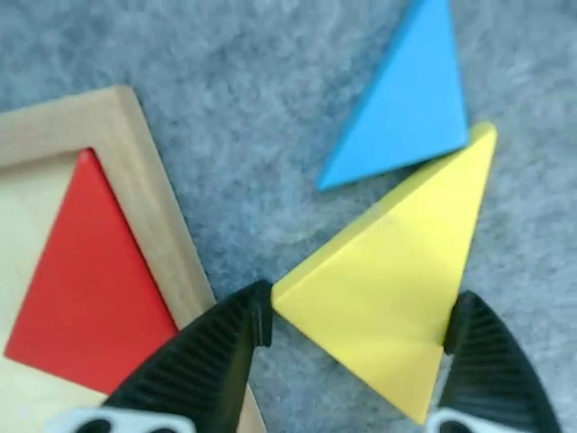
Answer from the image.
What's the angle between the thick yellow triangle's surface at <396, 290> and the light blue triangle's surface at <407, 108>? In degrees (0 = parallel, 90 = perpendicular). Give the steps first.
Normal (right, down, forward): [-0.01, 0.44, -0.90]
Other normal: [-0.03, 0.40, -0.92]
Result: 2 deg

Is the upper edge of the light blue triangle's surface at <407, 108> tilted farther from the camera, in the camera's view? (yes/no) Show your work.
Normal (right, down, forward): [-0.03, 0.40, -0.92]
Result: No

